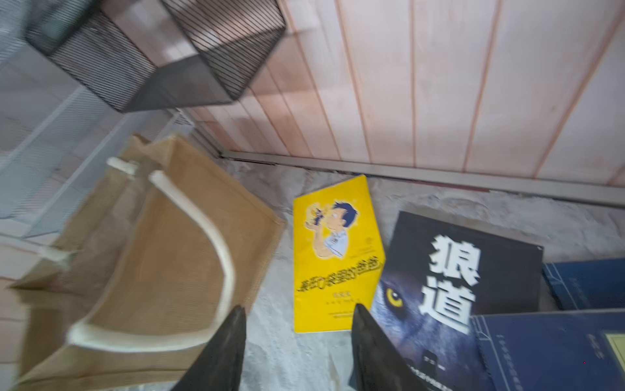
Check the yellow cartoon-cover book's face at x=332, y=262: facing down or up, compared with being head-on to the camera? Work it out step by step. Normal (right, down, forward): (-0.39, -0.49, -0.78)
Result: Up
